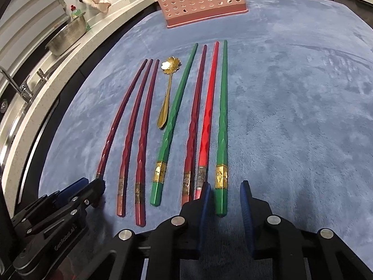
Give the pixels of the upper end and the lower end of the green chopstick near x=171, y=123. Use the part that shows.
x=197, y=43 and x=154, y=205
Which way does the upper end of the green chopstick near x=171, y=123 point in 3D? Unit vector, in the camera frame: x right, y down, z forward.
(0.16, -0.87, 0.47)
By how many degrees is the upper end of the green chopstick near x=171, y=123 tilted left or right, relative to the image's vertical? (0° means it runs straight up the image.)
15° right
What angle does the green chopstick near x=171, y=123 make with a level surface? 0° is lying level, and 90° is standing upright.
1°
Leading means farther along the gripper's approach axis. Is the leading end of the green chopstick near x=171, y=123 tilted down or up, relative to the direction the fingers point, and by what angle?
47° up
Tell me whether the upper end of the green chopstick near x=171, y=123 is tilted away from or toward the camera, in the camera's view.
Away
